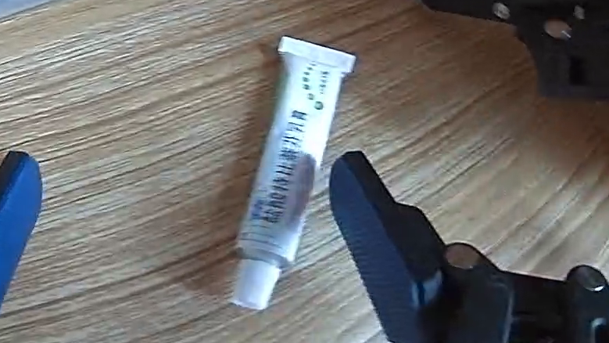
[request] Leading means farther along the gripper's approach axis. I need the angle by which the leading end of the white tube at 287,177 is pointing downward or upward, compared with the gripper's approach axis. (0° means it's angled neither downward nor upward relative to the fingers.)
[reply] Upward by 36°
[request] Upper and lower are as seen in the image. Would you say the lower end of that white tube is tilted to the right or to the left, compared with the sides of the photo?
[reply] To the left
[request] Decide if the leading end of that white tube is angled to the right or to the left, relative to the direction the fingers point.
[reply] To the right
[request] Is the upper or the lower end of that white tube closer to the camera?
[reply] The lower end
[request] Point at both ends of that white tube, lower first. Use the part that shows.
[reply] 247,309 and 319,43
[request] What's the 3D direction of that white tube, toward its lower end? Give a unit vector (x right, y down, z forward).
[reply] (-0.21, 0.88, -0.43)
